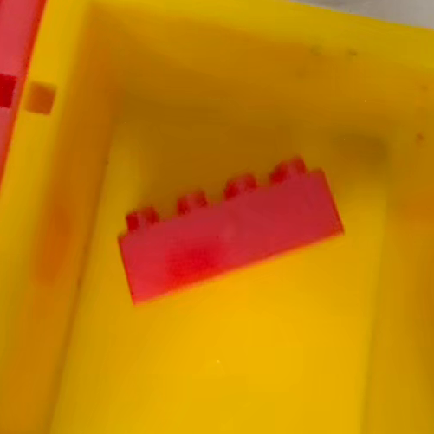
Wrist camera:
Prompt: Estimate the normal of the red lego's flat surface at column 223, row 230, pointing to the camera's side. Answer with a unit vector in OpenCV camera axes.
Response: [0.11, 0.06, -0.99]

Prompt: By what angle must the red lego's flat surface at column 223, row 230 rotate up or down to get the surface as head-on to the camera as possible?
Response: turn it 5 deg up

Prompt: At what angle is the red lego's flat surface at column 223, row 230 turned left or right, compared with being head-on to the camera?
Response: 7 deg right

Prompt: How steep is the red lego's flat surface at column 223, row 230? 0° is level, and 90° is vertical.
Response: 8 deg

